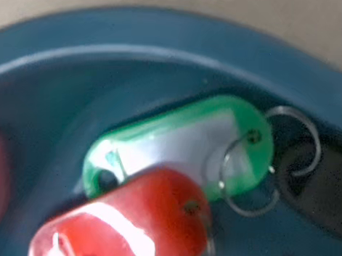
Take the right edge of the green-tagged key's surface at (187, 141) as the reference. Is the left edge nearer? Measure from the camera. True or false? false
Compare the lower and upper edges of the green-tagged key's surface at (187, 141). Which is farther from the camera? lower
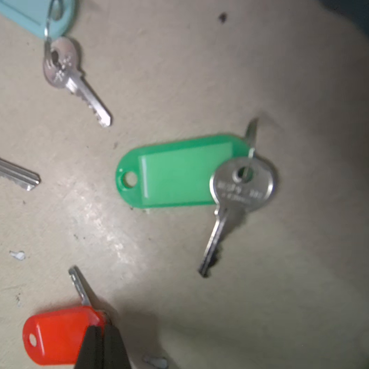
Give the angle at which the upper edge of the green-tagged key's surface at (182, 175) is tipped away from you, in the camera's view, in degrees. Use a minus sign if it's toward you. 0
